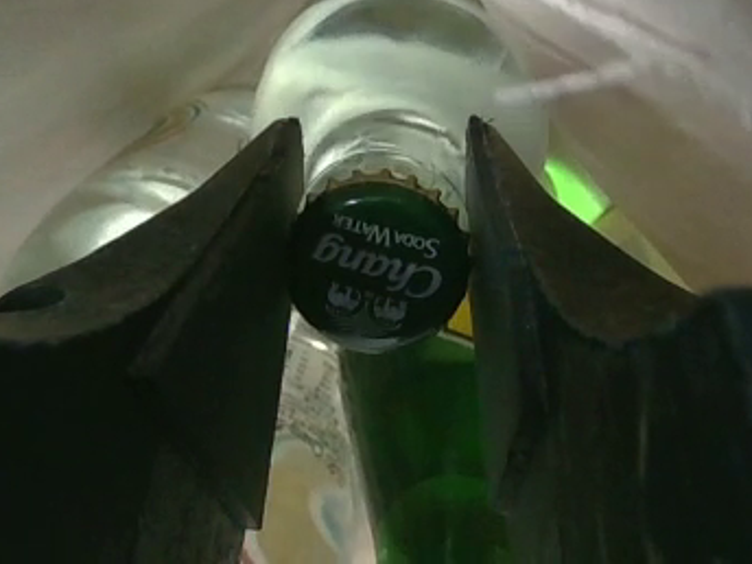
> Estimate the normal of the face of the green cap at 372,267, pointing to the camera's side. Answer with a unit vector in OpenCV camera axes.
(-0.03, 0.38, -0.93)
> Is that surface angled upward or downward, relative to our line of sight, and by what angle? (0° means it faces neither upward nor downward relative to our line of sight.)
21 deg down
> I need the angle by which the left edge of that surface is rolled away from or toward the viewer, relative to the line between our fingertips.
1 deg toward
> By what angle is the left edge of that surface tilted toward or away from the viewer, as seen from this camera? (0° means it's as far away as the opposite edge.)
2 deg away
